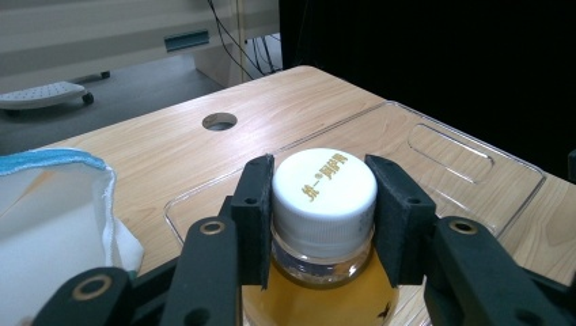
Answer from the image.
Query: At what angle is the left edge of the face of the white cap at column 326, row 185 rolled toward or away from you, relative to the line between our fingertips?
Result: 0°.
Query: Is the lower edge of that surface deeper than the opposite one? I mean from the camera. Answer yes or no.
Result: No.
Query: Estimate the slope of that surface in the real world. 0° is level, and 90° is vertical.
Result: 1°.
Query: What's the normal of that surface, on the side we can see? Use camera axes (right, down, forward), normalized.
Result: [0.00, -0.77, -0.64]
